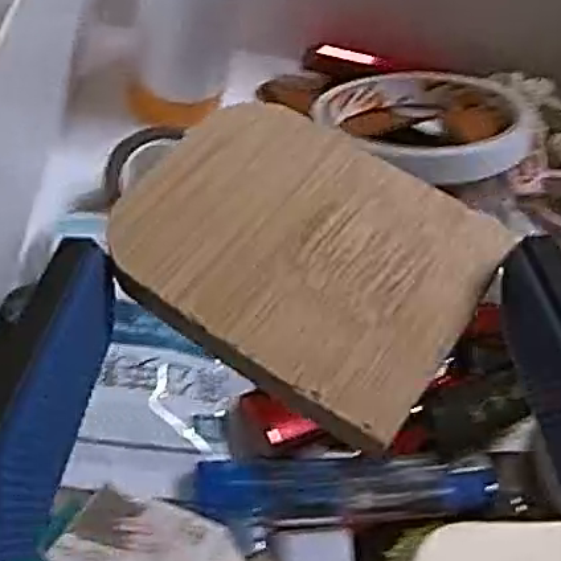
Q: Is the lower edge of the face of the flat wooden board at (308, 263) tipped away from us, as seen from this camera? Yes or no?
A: no
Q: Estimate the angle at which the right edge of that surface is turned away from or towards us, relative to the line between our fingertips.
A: towards us by 1°
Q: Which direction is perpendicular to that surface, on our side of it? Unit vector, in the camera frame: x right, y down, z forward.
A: [-0.02, -0.38, -0.92]
